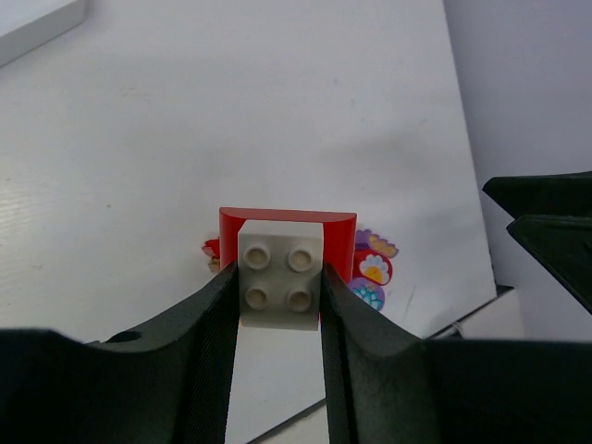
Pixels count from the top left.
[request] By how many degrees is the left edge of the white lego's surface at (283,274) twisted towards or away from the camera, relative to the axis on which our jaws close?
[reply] Towards the camera by 1°.
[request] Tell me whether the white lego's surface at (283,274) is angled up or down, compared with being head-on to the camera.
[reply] Down.
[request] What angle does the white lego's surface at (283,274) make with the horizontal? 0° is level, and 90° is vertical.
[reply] 37°.
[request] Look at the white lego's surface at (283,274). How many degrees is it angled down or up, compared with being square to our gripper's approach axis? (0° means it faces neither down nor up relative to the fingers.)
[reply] Up by 33°.
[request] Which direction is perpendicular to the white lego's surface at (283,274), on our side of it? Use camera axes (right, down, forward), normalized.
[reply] [0.01, 0.29, -0.96]
